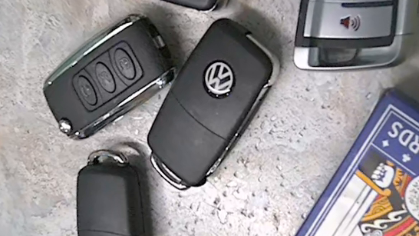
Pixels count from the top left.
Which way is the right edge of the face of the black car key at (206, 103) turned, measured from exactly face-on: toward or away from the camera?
Toward the camera.

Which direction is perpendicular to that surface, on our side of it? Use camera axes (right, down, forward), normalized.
x=-0.34, y=0.06, z=-0.94

